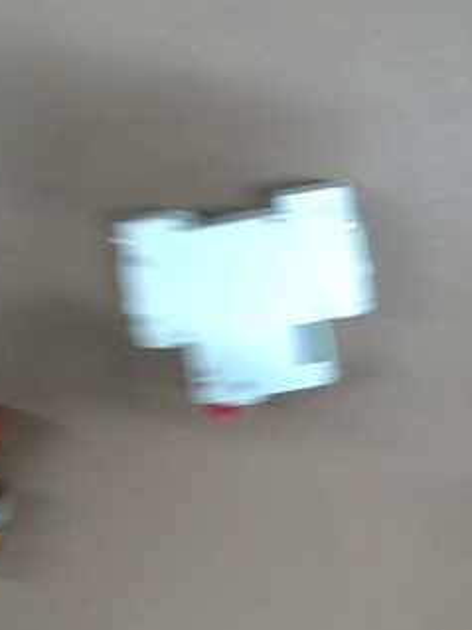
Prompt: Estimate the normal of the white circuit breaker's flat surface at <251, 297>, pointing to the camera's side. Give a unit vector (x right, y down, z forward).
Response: x=-0.04, y=0.22, z=-0.98

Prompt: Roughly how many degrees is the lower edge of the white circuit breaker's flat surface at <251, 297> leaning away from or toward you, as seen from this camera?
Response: 11° away

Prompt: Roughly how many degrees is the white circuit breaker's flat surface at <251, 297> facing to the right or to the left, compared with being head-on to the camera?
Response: 1° left

